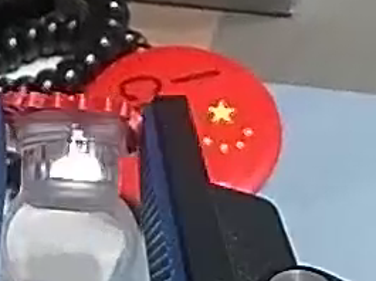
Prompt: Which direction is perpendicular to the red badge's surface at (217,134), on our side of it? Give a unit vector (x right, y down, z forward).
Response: x=0.10, y=-0.53, z=-0.84

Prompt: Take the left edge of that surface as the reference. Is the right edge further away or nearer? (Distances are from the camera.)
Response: Further away

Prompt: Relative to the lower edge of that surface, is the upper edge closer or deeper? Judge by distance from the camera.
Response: Deeper

